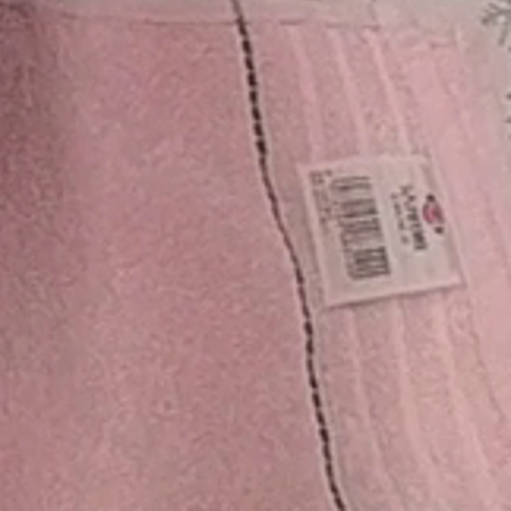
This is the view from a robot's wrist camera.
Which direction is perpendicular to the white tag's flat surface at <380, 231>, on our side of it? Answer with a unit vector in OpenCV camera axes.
(0.59, -0.20, -0.78)
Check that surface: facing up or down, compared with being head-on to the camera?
Up
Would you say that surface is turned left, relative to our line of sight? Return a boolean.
False
